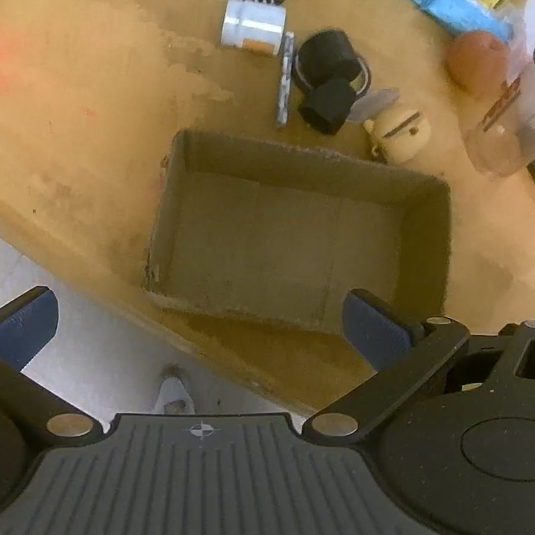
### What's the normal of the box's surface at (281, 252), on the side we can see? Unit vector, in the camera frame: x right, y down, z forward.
[0.18, -0.19, -0.96]

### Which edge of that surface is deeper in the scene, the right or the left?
Right.

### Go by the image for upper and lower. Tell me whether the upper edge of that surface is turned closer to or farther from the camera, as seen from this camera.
Farther.

